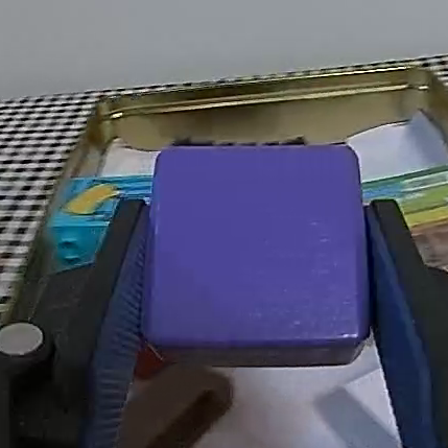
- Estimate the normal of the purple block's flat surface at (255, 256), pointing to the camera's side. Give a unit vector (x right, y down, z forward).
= [-0.11, -0.30, -0.95]
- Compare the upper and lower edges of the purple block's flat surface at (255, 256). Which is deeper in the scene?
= upper
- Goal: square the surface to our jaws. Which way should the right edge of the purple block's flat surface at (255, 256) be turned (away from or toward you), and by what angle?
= turn it away from me by 5 deg
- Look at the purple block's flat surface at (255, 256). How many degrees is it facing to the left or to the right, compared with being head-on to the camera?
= left by 4 deg
